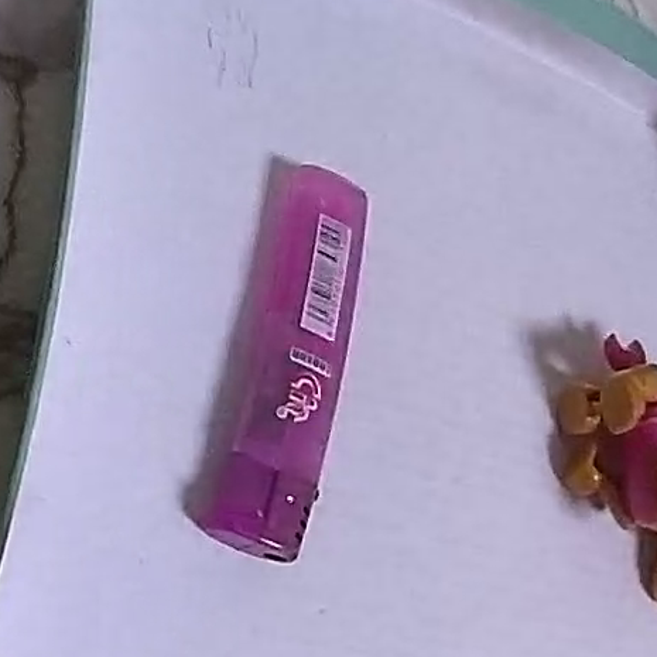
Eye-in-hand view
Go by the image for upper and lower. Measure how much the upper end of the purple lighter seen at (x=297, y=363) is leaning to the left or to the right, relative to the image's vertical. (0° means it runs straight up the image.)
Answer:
11 degrees right
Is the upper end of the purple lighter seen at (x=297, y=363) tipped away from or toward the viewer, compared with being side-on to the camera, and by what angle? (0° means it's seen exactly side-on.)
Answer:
26 degrees away
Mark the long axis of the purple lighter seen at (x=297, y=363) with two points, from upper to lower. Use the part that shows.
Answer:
(x=323, y=167) and (x=251, y=554)
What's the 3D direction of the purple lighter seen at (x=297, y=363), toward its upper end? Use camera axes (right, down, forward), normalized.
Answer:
[0.15, -0.88, 0.46]
